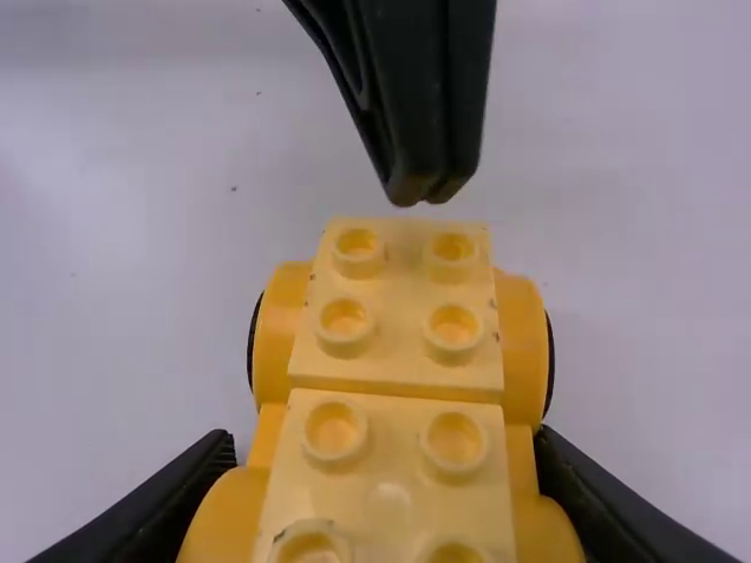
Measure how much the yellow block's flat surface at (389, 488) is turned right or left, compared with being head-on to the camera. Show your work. Normal (right, down, forward): (0.00, -0.67, -0.75)
Result: right by 2°
